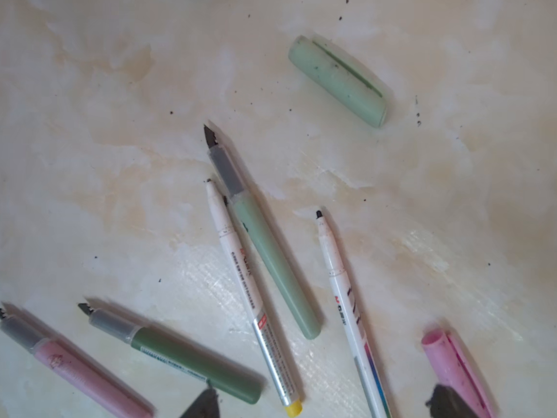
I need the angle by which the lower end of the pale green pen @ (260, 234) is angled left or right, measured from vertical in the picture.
28 degrees right
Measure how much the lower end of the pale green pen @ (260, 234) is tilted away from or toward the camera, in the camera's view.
4 degrees toward the camera
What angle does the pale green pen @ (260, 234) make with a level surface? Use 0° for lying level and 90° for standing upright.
1 degree
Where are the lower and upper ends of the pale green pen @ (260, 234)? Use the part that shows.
(315, 337) and (203, 126)
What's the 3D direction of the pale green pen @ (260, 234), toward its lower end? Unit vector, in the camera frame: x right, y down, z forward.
x=0.49, y=0.87, z=-0.10
